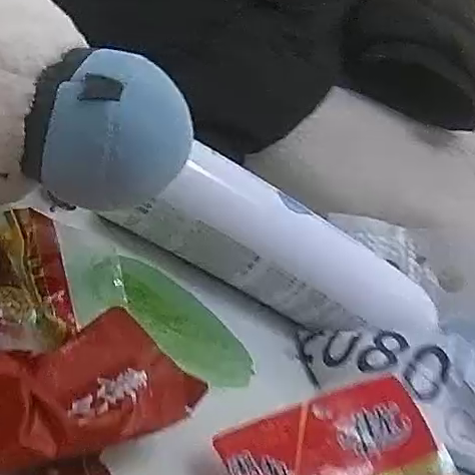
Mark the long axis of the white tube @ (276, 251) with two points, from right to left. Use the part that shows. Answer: (433, 335) and (115, 176)
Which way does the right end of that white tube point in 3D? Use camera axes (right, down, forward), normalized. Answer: [0.85, 0.42, 0.30]
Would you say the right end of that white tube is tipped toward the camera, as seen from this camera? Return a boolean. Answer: False
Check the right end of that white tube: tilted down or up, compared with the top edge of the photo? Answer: Down
